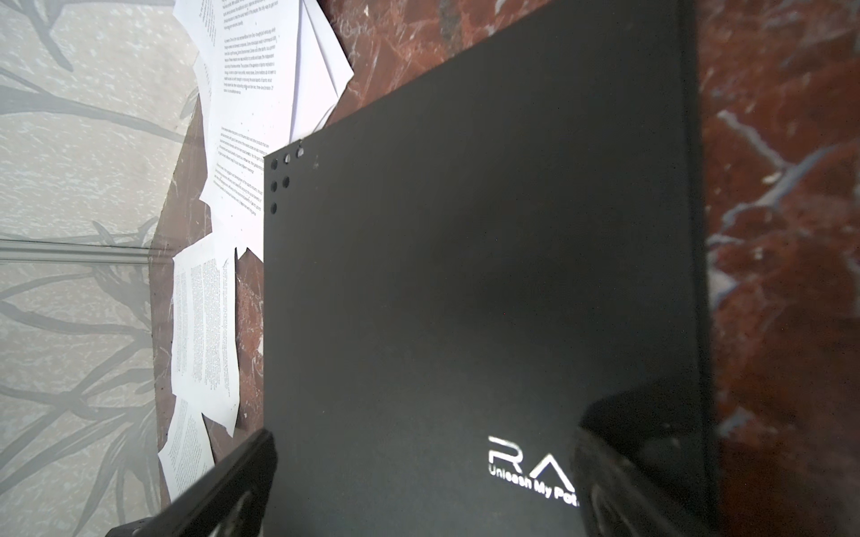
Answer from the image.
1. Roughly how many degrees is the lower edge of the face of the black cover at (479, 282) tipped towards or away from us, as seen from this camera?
0°.
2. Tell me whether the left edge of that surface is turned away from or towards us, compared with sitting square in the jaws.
Away.
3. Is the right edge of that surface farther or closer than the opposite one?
Closer.
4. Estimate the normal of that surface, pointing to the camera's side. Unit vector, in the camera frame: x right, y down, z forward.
(-0.61, -0.03, -0.79)
